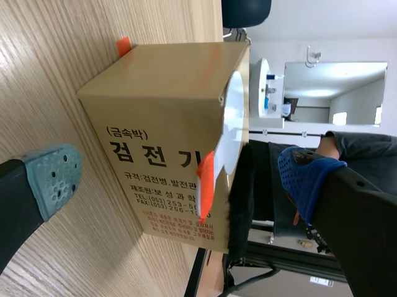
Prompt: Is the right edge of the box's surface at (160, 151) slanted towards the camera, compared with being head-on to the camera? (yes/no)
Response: yes

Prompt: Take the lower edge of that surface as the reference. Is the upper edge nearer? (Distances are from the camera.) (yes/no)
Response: yes

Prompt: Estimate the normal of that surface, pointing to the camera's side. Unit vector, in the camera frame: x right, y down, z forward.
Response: x=-0.33, y=0.63, z=-0.70

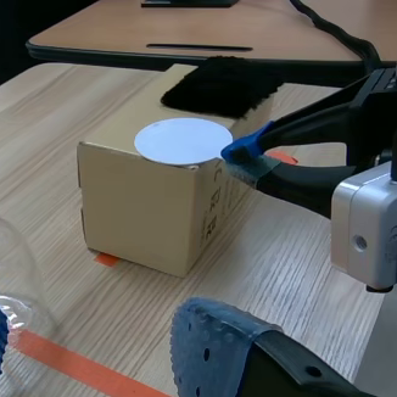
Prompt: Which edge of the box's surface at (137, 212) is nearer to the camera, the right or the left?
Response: the right edge

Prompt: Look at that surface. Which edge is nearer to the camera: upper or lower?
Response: the upper edge

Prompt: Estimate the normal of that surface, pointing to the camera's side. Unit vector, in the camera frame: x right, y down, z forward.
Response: x=-0.36, y=0.49, z=-0.79

